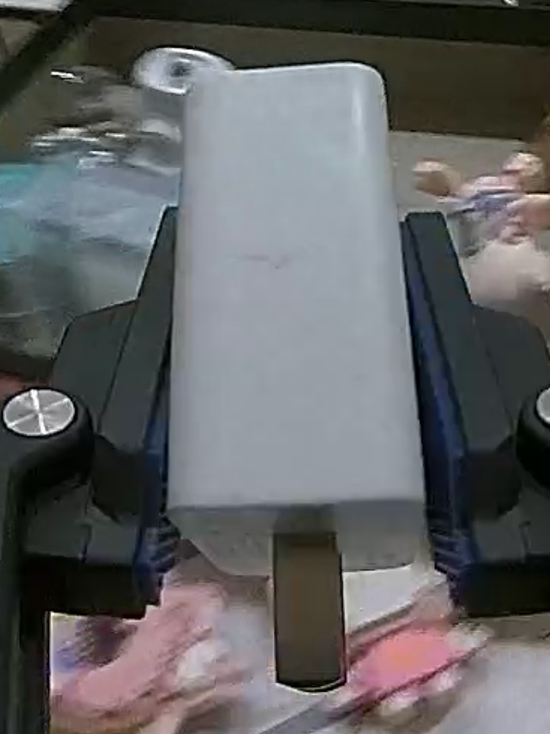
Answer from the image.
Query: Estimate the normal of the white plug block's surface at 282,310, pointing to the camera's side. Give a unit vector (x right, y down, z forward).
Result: x=-0.08, y=-0.37, z=-0.92
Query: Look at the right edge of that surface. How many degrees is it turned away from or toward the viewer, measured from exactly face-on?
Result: 5 degrees toward
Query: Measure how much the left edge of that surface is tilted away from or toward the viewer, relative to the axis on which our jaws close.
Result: 4 degrees away
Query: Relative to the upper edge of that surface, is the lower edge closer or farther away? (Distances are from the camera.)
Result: Closer
